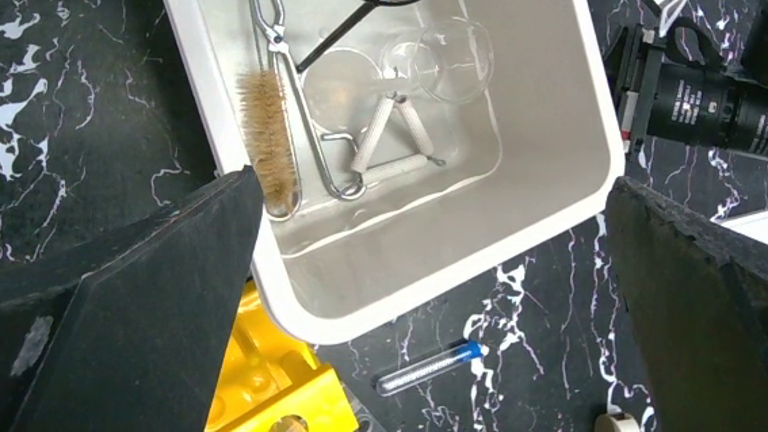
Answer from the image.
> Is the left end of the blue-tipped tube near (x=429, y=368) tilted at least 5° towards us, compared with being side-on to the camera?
Yes
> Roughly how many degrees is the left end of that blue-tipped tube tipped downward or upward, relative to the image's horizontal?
23° down
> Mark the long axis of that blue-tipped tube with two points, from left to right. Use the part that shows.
(x=376, y=390) and (x=481, y=346)
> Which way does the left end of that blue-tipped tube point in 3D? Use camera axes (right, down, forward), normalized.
x=-0.92, y=0.26, z=-0.29
